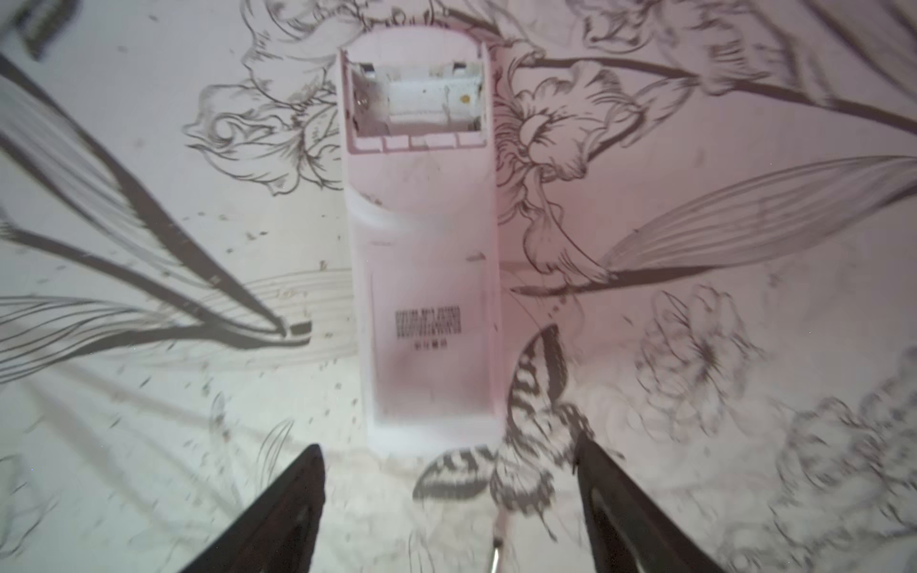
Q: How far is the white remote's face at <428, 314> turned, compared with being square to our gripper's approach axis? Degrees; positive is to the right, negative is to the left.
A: 0
